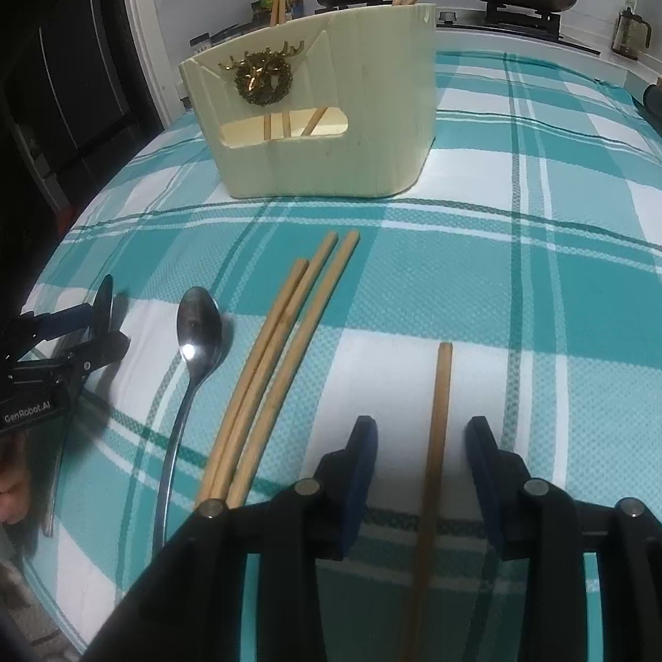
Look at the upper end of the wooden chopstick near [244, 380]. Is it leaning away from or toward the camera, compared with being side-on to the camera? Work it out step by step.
Ends: upper [304, 259]; lower [199, 507]
Axis, lower to upper (right, down, forward): (0.36, -0.84, 0.41)
Result: Away from the camera

